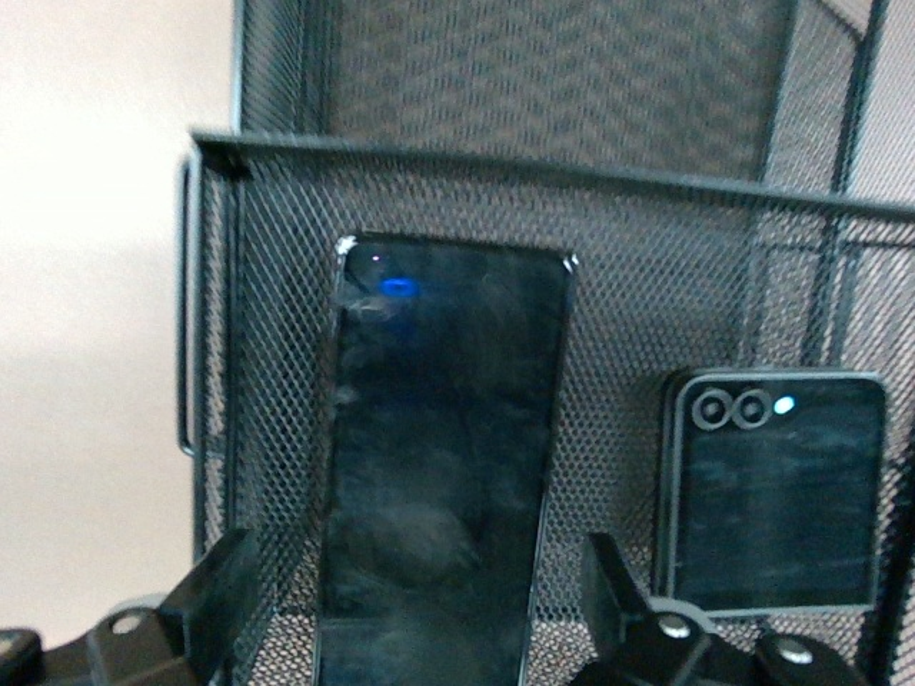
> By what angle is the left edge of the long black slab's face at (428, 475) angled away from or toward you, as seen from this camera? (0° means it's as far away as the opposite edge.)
1° toward.
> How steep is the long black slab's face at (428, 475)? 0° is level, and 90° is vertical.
0°.
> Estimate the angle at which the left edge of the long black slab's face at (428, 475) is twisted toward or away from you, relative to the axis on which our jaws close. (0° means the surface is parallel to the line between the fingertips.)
4° toward.
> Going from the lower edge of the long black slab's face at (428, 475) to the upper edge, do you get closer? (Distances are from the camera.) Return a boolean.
True
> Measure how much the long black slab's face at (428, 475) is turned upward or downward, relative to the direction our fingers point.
2° down.
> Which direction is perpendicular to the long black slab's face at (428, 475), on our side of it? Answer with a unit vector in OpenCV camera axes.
(0.07, 0.14, -0.99)
